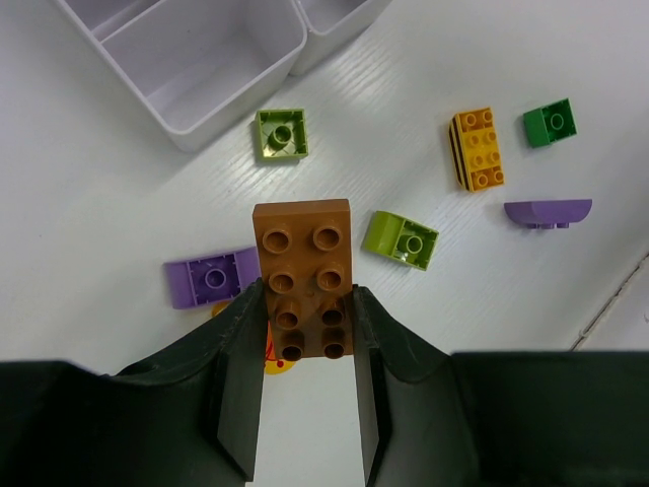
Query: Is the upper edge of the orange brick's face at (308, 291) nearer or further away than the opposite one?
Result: Nearer.
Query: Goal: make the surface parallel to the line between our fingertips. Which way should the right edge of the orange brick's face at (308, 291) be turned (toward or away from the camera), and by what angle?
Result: Turn it away from the camera by 1 deg.
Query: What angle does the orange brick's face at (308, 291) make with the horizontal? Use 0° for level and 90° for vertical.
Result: 26 deg.
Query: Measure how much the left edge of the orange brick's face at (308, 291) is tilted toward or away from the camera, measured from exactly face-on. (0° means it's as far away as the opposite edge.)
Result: Away by 3 deg.
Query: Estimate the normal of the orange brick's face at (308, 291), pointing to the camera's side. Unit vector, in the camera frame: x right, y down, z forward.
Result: x=-0.01, y=0.39, z=-0.92
